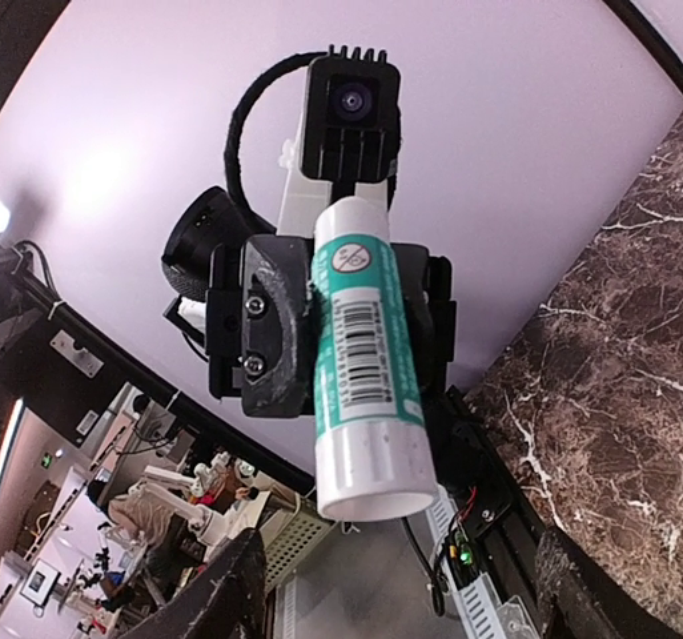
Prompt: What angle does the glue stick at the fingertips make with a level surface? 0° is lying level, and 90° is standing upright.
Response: 24 deg

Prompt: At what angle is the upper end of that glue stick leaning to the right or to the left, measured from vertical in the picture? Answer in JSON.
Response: {"direction": "left", "degrees": 6}

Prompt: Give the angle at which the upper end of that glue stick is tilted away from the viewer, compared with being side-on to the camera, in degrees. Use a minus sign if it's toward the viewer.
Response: 36

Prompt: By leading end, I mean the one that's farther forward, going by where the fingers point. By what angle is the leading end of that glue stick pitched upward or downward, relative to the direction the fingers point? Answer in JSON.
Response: {"direction": "up", "degrees": 29}

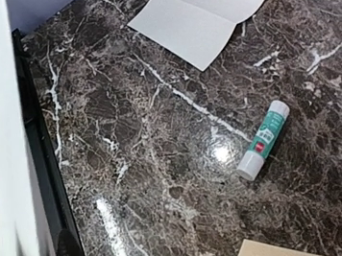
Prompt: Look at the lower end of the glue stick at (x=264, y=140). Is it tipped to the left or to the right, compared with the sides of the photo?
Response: left

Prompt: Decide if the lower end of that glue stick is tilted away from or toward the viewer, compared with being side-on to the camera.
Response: toward

